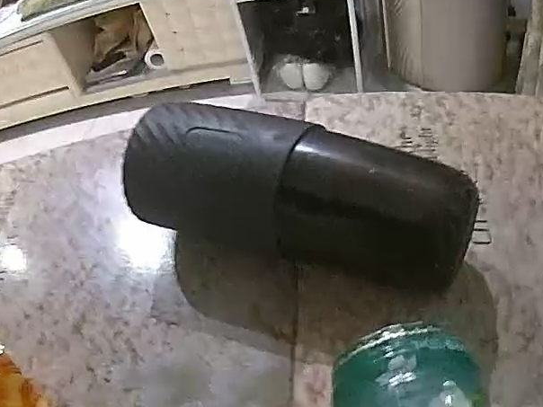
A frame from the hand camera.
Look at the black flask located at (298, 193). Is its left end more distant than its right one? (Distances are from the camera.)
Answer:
Yes
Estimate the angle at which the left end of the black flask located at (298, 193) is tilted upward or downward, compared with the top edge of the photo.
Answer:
16° up
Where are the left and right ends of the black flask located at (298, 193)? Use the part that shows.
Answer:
(123, 153) and (468, 250)
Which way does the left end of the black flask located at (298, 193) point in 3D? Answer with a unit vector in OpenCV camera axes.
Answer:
x=-0.91, y=-0.26, z=0.33
